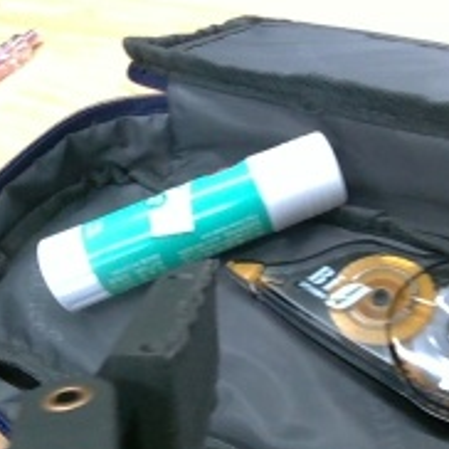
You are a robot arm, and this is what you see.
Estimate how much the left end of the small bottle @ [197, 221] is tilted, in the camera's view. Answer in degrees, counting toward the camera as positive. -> -6
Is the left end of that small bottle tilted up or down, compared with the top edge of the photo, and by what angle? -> down by 22°
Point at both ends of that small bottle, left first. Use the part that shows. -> [46, 281] and [337, 165]
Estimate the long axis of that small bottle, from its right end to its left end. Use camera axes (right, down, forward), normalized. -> (-0.93, 0.37, 0.06)
